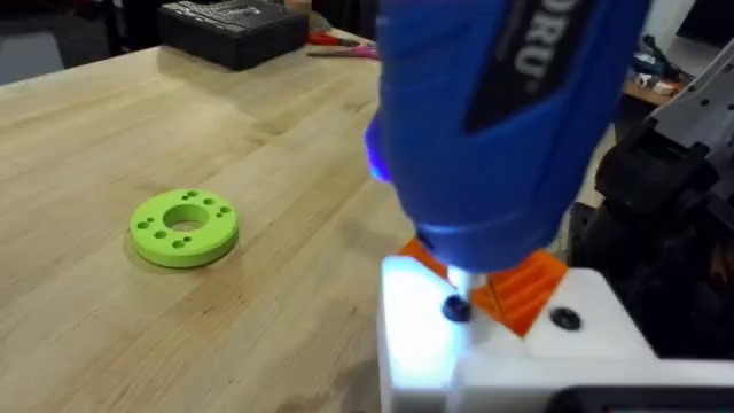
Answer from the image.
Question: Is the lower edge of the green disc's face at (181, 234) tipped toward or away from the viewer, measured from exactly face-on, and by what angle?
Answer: 47 degrees toward

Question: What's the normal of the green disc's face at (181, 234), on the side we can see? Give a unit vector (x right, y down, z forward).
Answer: [0.19, -0.77, -0.61]

